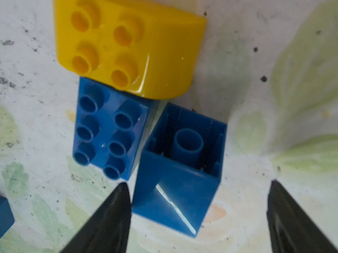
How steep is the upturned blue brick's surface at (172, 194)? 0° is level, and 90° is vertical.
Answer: 10°
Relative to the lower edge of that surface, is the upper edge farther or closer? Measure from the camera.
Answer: closer
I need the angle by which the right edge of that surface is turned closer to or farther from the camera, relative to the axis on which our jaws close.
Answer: 7° closer
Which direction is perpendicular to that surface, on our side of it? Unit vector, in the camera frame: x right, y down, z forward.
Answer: x=-0.25, y=0.50, z=-0.83
